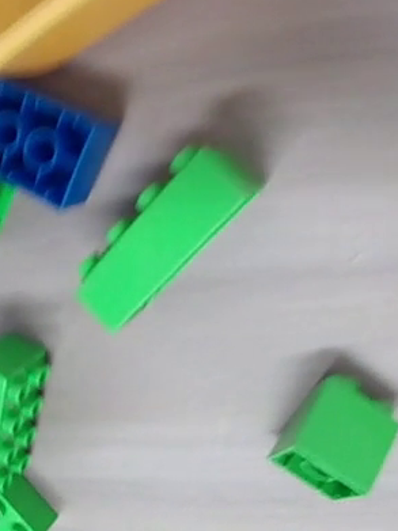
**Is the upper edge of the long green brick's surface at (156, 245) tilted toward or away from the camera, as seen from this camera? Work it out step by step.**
Normal (right, down, forward): x=-0.28, y=0.21, z=-0.94
Result: toward the camera

